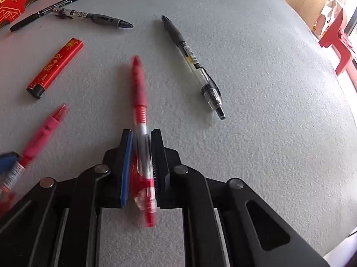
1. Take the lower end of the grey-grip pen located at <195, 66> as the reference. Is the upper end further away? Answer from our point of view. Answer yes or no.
yes
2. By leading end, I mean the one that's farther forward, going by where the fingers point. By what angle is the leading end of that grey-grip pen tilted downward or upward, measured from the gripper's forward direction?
42° up
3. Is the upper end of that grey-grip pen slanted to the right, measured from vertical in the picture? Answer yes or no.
no
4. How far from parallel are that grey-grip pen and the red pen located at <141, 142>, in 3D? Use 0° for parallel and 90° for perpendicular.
14°
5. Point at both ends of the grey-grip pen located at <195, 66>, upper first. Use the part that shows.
<162, 16> and <224, 118>
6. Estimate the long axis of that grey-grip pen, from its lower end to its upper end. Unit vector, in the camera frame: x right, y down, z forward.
(-0.37, -0.90, 0.24)
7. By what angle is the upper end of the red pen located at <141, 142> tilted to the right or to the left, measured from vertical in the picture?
3° left
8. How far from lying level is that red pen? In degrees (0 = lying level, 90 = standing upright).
3°
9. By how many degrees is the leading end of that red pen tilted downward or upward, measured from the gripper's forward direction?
39° up
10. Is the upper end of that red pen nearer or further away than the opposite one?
further away
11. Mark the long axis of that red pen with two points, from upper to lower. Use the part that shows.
<137, 55> and <145, 227>
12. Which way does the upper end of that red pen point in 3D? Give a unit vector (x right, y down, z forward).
(-0.15, -0.92, 0.36)
